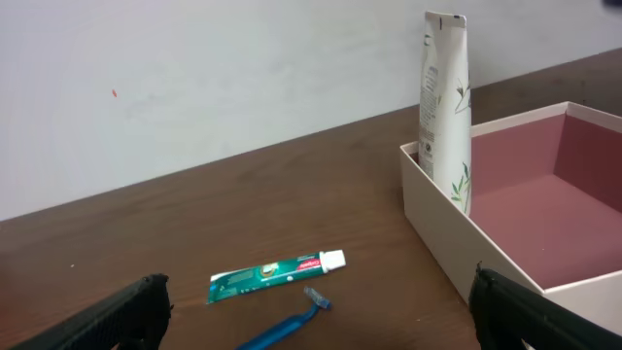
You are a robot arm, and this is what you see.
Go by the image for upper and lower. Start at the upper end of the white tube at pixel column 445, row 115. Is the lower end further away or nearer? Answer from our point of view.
further away
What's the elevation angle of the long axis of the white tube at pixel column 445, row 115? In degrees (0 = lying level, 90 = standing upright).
84 deg
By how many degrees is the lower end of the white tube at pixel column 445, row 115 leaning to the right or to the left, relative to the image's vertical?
right by 1 deg
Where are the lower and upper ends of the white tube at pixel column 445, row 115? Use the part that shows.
column 447, row 213 and column 443, row 8
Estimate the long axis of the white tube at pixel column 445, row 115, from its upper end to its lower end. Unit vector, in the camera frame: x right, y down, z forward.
[0.19, 0.89, 0.41]
